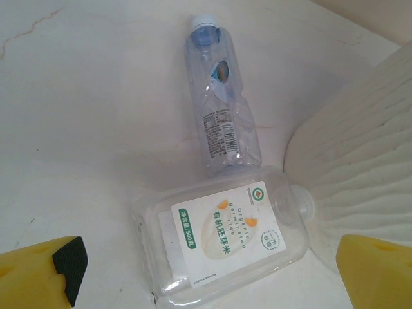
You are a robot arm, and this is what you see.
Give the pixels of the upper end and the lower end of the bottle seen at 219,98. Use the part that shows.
204,15 and 233,172
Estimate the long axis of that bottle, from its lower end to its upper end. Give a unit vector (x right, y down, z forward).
[-0.12, -0.89, 0.43]
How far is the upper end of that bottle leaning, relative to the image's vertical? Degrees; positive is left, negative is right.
11
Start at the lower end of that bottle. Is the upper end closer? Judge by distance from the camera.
No.
